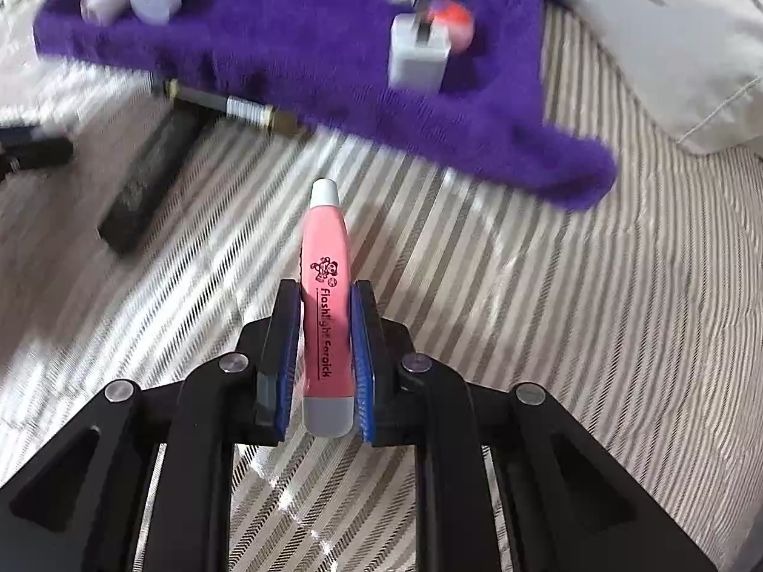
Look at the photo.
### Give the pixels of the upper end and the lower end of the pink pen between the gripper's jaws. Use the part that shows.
(x=322, y=178) and (x=331, y=436)

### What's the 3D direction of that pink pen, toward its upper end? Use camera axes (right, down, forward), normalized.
[-0.08, -0.97, 0.21]

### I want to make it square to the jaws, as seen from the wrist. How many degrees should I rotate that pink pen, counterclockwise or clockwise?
Turn it clockwise by 3°

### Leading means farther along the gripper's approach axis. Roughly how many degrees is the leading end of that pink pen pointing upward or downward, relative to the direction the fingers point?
Upward by 49°

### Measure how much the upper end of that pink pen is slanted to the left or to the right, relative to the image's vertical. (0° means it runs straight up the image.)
To the left by 2°

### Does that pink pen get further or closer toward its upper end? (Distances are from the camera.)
Further

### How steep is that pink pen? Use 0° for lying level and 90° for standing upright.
0°

